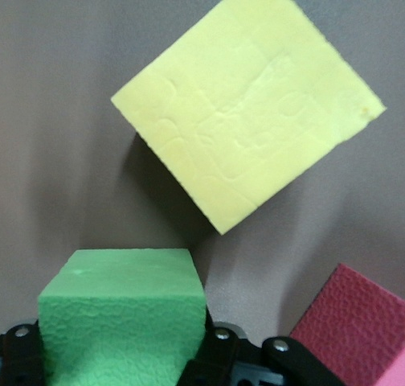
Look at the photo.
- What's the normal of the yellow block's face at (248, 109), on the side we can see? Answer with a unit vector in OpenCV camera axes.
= (0.02, 0.07, -1.00)
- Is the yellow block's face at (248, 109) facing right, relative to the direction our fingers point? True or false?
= false
